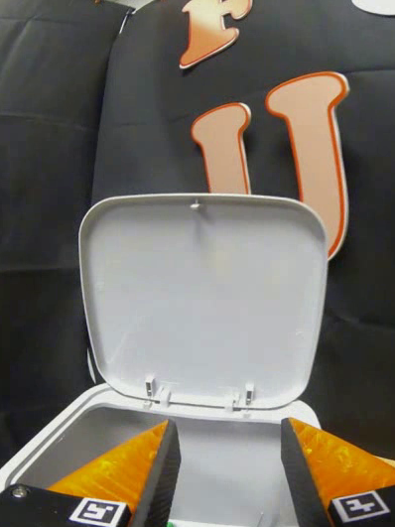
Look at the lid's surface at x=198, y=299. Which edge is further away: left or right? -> Left.
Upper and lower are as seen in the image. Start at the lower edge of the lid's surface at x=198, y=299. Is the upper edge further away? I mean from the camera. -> Nope.
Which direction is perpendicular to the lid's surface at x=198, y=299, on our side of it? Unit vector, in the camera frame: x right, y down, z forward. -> (-0.16, 0.13, -0.98)
